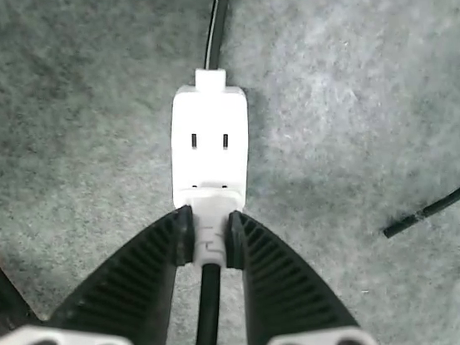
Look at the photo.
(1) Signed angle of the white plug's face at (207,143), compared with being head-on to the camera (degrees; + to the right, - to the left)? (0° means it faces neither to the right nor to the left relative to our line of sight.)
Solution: -4
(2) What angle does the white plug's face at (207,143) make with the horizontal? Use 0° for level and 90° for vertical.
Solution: 17°
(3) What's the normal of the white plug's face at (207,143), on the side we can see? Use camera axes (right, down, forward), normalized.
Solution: x=-0.01, y=0.15, z=-0.99
